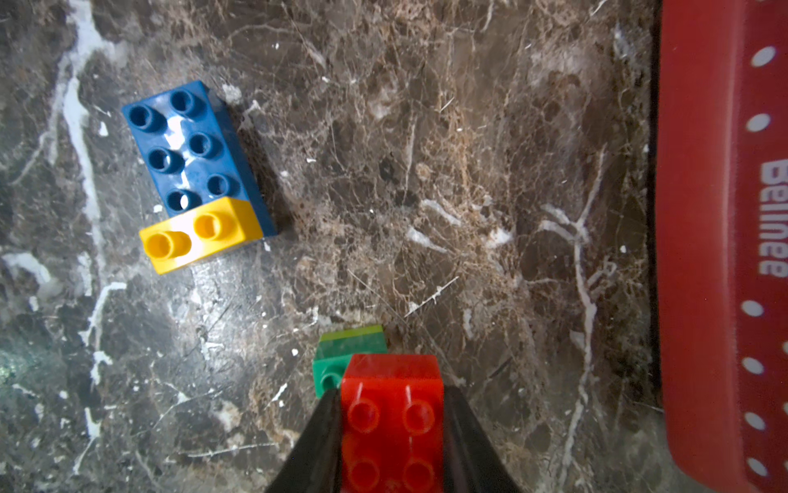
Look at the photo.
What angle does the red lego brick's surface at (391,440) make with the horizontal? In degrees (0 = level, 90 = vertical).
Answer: 15 degrees
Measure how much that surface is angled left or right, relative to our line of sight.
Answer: 0 degrees
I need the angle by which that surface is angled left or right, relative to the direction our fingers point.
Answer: 1 degree right
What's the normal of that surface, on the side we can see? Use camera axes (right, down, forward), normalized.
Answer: (0.01, -0.15, -0.99)
